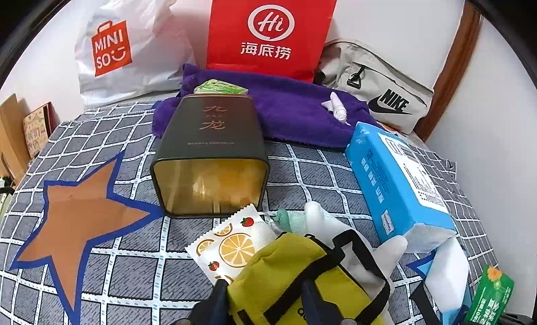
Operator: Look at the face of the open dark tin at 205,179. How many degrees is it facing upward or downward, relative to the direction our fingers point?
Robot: 44 deg downward
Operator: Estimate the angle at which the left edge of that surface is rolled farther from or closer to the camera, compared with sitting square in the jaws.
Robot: 5 deg closer to the camera
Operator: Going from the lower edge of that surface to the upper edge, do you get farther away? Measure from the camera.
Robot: nope
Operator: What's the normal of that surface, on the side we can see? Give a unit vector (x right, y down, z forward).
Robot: x=0.11, y=0.64, z=-0.76
